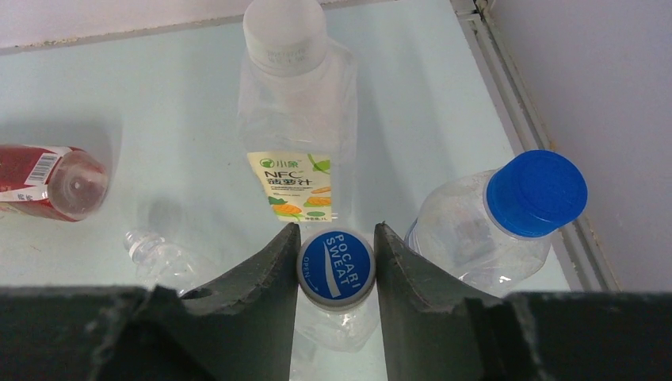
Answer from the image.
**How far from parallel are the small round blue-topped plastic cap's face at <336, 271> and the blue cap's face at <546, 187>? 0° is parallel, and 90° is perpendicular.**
16 deg.

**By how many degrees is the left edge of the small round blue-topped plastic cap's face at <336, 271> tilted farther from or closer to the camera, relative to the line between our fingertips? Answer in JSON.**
{"direction": "closer", "degrees": 2}

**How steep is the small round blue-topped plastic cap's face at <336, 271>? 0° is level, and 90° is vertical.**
11 deg.

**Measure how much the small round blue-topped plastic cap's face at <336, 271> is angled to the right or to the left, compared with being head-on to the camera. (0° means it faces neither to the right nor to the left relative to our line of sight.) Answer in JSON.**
{"direction": "right", "degrees": 1}

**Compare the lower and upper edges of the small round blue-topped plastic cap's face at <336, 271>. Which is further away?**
Upper.

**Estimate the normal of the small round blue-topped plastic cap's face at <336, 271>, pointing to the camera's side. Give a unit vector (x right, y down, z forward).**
x=0.02, y=-0.54, z=-0.84

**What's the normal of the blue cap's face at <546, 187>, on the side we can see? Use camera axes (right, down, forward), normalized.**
x=-0.10, y=-0.31, z=-0.95

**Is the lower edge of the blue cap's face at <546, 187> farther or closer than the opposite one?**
Closer.

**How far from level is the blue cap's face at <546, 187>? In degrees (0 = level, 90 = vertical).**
7 deg.

